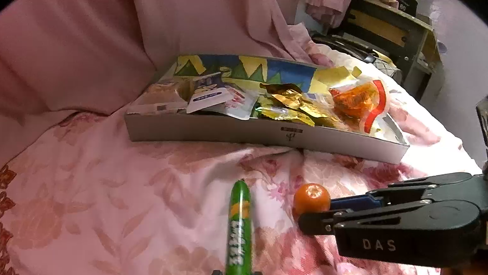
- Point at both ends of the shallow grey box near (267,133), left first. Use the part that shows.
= (124,130) and (407,158)
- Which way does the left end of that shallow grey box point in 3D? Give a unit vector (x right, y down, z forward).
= x=-0.99, y=-0.07, z=-0.08
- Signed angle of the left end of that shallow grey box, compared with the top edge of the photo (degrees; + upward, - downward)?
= 6
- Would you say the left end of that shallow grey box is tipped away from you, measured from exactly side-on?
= no
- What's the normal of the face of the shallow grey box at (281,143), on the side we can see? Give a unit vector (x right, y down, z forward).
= x=0.02, y=0.65, z=-0.76
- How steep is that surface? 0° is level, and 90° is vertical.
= 85 degrees
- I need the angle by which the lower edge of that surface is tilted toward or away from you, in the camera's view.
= away by 42 degrees
